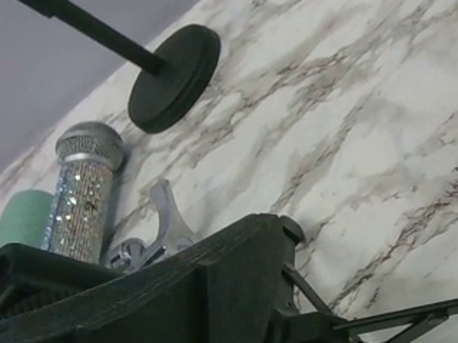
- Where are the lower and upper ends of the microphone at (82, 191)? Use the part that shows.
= (69, 262) and (96, 121)
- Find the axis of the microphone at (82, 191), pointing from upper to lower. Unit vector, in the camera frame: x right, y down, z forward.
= [-0.01, 0.83, -0.56]
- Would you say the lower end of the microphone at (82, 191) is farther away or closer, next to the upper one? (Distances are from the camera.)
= closer
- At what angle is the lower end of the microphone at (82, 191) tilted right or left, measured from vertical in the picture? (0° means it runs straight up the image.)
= 11° left
